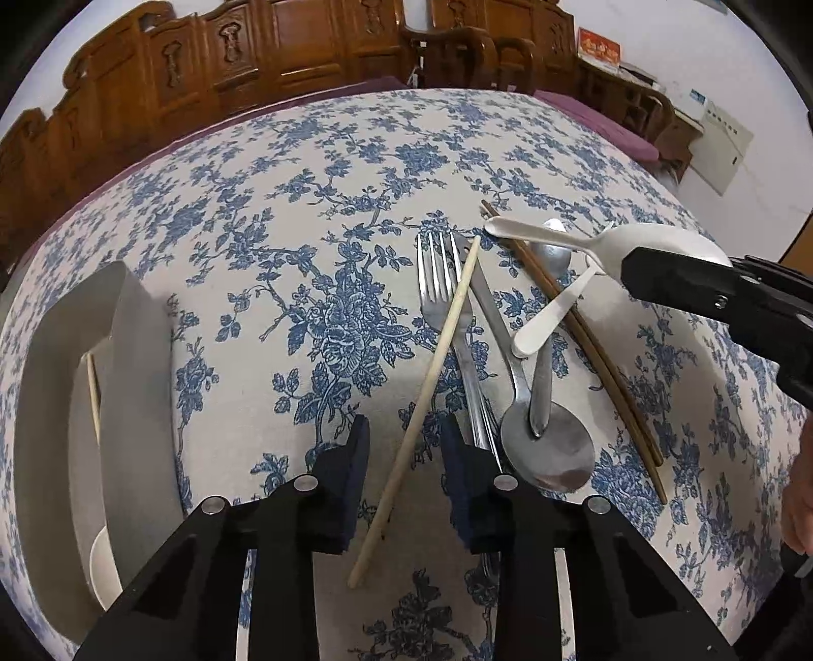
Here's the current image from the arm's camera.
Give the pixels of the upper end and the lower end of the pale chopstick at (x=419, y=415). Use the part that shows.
(x=478, y=236) and (x=351, y=588)
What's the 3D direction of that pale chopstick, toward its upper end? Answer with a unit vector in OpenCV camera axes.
x=0.34, y=-0.79, z=0.51
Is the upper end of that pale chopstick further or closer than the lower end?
further
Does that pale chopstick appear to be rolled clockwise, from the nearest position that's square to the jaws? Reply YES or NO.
YES
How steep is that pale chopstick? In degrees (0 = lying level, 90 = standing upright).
0 deg
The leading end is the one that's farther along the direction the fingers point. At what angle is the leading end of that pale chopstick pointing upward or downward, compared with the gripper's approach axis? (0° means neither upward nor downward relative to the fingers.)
upward by 45 deg
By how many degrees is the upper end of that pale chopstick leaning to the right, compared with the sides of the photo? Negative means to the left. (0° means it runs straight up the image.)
20
